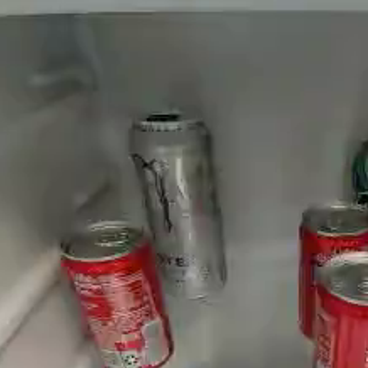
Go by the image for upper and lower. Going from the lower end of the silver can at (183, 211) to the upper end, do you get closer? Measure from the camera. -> Yes
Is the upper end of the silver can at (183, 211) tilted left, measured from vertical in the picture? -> Yes
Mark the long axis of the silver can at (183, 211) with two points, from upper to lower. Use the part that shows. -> (164, 113) and (199, 298)
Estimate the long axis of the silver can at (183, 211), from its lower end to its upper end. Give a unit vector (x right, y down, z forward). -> (-0.13, -0.93, -0.34)
